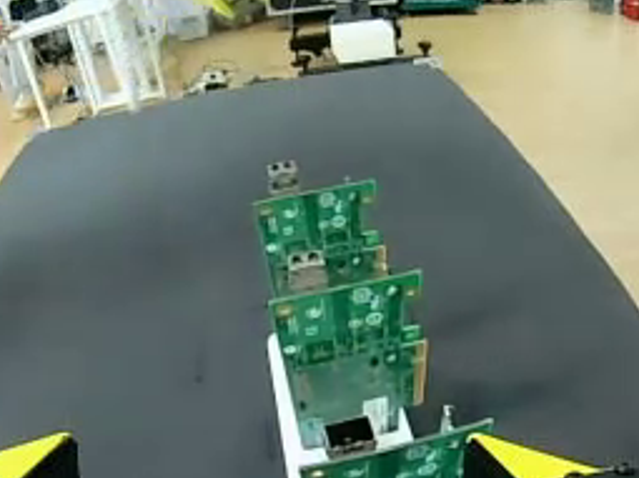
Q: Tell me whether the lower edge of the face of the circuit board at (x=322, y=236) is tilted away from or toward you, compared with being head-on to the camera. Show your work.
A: Normal (right, down, forward): x=0.20, y=0.59, z=-0.78
Result: away
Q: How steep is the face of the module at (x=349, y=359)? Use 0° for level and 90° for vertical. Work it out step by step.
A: Normal (right, down, forward): x=0.18, y=0.59, z=-0.79
Up: x=-0.12, y=-0.78, z=-0.61
Result: 90 deg
